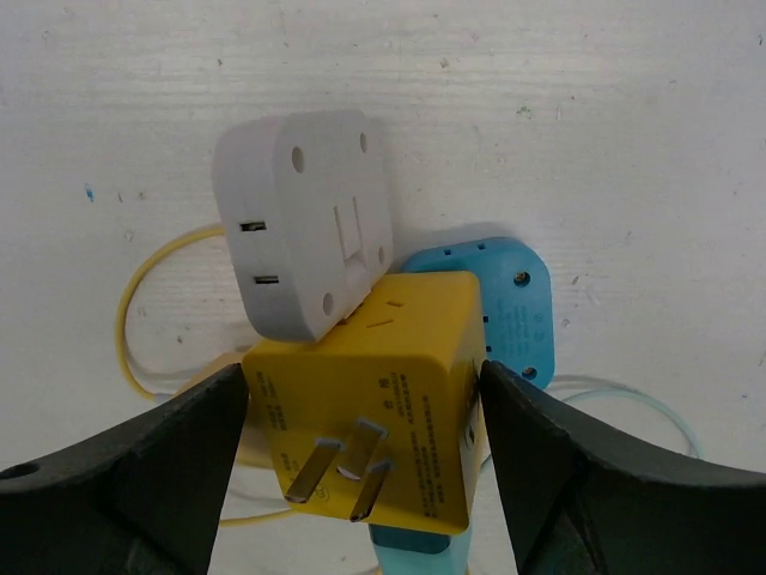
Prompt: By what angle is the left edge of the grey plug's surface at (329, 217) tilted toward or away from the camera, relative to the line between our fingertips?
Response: Toward the camera by 69 deg.

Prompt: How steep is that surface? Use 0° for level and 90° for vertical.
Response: 69 deg.

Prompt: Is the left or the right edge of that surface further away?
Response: The right edge.

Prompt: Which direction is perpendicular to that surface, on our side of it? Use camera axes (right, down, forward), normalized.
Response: (0.93, -0.03, -0.36)

